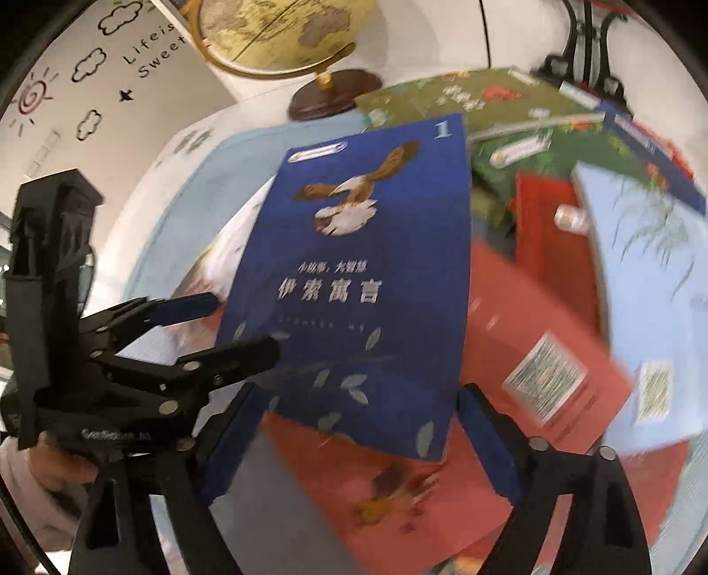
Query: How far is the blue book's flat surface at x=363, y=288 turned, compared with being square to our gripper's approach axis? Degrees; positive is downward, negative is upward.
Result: -33
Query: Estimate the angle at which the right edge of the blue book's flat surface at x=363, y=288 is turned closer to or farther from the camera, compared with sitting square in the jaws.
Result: 24° closer to the camera.
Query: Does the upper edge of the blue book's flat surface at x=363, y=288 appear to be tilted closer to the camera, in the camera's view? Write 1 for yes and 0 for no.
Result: 0
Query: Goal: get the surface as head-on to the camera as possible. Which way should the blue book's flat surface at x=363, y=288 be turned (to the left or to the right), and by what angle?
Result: Turn it 24° to the right.
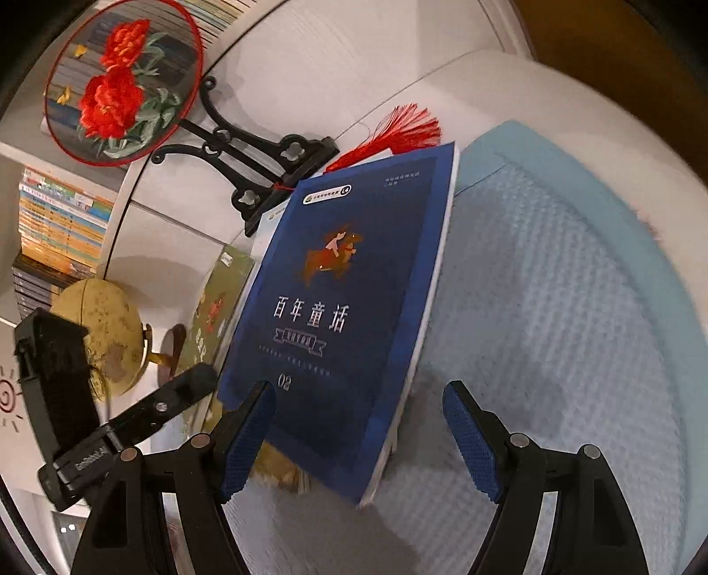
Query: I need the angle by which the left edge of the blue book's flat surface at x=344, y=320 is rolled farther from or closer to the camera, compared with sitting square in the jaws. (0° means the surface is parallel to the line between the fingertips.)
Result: 35° farther from the camera.
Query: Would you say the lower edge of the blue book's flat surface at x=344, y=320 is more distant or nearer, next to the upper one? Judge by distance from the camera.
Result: Nearer.
